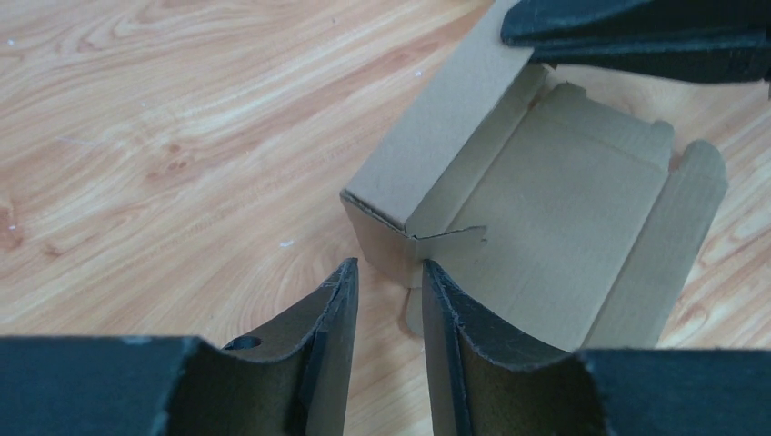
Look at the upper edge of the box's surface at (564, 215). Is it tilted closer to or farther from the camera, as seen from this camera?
Farther.

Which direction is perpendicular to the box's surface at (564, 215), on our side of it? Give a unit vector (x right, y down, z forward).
x=-0.01, y=-0.30, z=-0.95

